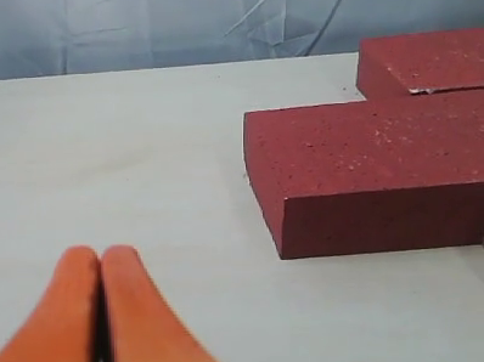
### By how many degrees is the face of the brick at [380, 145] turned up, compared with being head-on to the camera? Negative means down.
60

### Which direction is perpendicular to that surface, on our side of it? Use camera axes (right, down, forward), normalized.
[0.01, -0.83, -0.56]

